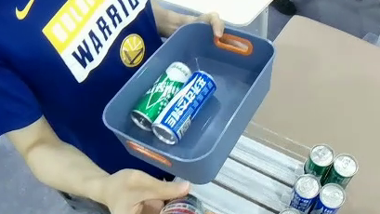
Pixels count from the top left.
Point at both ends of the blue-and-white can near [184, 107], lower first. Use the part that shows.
[160, 140] and [209, 75]

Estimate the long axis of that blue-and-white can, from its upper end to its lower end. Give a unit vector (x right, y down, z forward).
[-0.53, 0.71, -0.46]

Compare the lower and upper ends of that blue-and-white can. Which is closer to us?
Lower

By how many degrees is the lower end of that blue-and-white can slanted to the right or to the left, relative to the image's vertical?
37° left

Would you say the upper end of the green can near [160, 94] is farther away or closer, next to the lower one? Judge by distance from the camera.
Farther away

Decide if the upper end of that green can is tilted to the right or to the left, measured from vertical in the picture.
Right

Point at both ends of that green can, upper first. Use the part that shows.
[185, 65] and [135, 124]

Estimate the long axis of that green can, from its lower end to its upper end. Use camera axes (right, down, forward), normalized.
[0.55, -0.71, 0.43]

